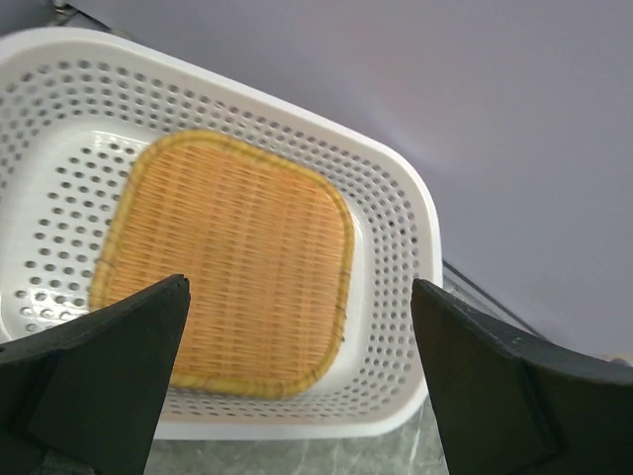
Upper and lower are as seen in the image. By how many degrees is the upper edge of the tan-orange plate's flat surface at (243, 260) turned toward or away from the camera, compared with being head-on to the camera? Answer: 9 deg away
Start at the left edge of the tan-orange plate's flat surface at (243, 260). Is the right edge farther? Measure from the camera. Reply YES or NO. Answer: YES
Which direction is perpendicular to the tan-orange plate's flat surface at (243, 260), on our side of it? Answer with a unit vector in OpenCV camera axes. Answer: x=0.47, y=-0.21, z=-0.86
